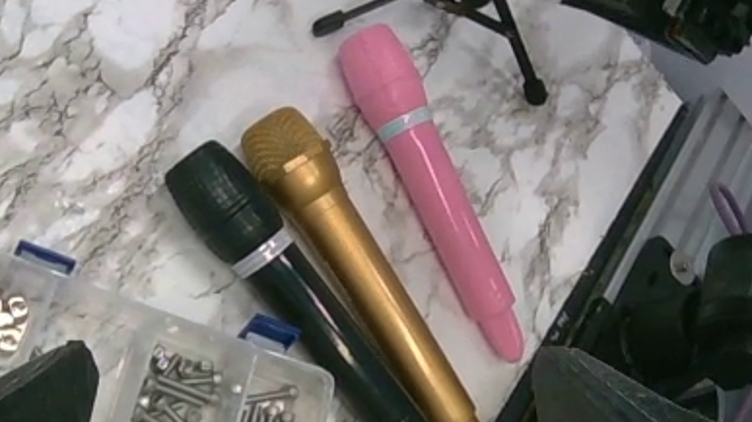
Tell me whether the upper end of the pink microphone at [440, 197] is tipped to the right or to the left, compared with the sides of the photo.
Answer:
To the left.
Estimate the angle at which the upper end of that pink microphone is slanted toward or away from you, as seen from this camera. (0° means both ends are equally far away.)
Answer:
1° toward me.
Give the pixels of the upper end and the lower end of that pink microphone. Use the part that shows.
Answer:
[363, 30] and [514, 362]
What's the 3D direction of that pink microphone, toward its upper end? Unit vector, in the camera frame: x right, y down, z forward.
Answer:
x=-0.42, y=-0.91, z=0.00
